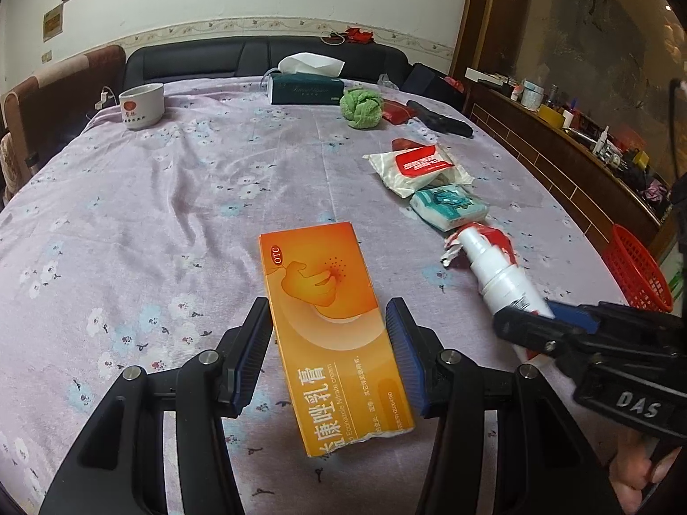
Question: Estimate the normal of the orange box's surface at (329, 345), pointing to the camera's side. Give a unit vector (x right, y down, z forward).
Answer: x=0.21, y=-0.52, z=-0.83

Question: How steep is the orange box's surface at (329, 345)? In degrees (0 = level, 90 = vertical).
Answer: 11°

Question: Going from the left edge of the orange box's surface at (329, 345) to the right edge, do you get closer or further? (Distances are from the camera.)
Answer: further

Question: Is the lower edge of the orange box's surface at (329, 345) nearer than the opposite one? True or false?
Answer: true

